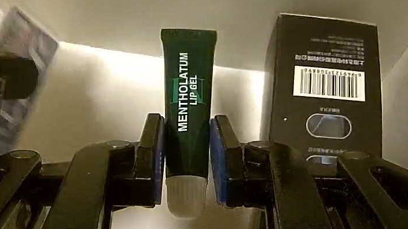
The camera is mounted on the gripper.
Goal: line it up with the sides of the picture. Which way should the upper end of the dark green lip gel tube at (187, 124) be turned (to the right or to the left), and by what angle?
0°
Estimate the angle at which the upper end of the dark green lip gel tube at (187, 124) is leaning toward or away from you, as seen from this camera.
11° toward
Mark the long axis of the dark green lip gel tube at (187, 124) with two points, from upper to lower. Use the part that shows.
(187, 28) and (187, 218)
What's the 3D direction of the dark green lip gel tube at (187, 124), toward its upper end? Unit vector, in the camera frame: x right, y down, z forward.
x=0.00, y=-0.99, z=-0.16
